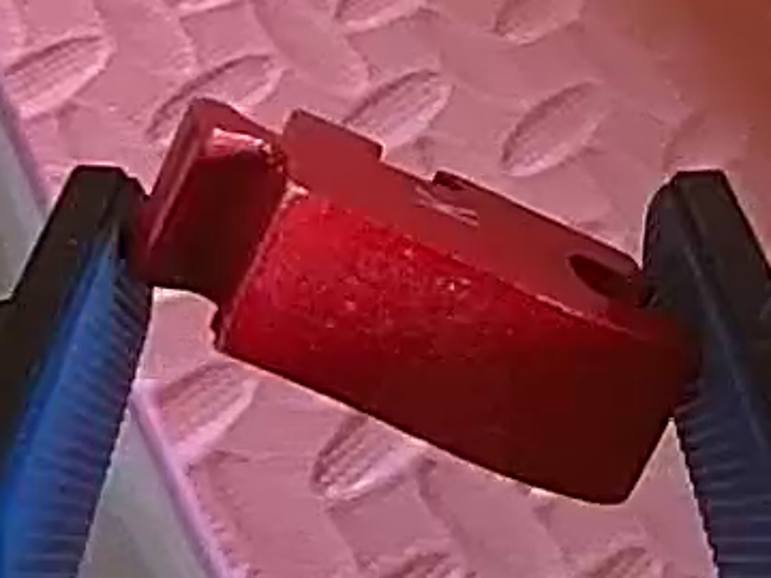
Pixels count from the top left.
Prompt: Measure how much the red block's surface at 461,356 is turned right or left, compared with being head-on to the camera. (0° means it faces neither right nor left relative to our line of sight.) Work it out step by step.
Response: Normal (right, down, forward): (-0.11, 0.41, -0.90)
Result: Left by 3°.

